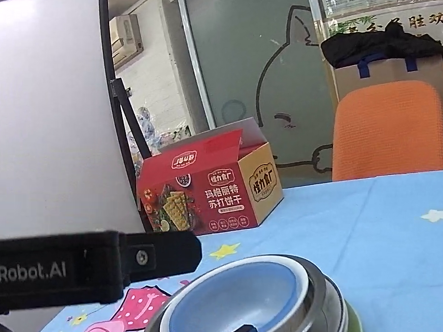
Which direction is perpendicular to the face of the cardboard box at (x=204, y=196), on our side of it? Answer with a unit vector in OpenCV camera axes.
(-0.49, 0.28, -0.83)

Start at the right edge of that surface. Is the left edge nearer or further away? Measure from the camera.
further away

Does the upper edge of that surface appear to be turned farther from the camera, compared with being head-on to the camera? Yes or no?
no

